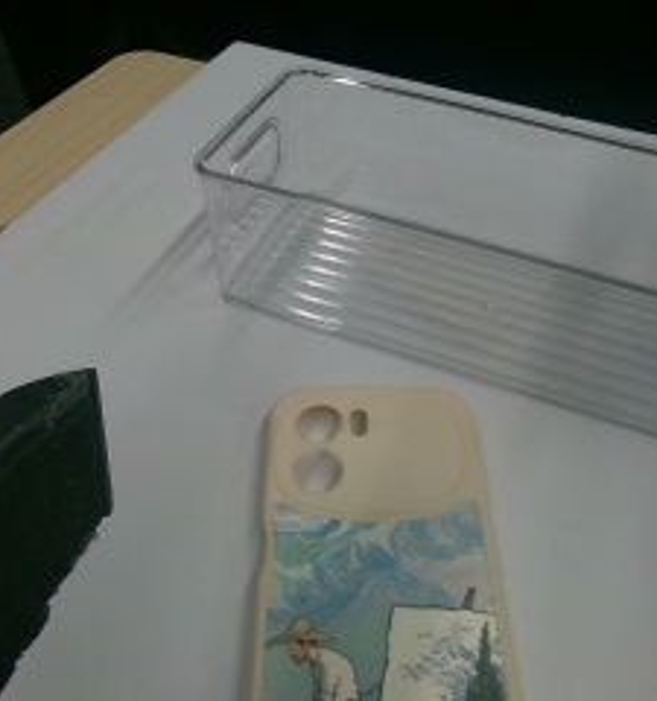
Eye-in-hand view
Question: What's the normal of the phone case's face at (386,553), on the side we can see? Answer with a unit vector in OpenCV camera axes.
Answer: (0.01, -0.66, -0.75)

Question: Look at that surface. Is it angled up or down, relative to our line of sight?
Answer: up

